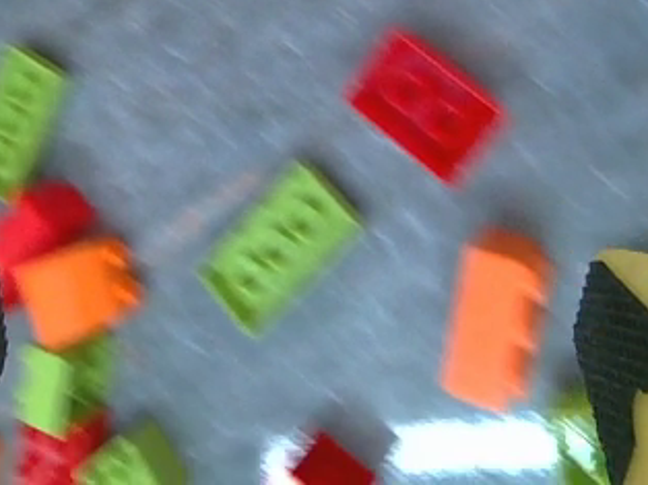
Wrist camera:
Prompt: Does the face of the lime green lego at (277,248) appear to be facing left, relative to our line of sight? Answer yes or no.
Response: yes

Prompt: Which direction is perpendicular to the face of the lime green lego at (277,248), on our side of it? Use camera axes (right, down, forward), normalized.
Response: [-0.35, 0.26, -0.90]

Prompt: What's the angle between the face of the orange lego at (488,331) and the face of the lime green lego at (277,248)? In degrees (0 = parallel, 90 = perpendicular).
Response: 2 deg

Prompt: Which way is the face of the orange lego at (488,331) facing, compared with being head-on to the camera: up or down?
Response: down

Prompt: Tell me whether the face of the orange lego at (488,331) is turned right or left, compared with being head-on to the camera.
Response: left

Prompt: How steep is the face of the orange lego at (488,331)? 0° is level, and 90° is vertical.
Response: 1 deg

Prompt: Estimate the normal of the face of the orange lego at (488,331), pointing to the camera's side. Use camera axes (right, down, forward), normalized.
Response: [-0.36, 0.23, -0.90]

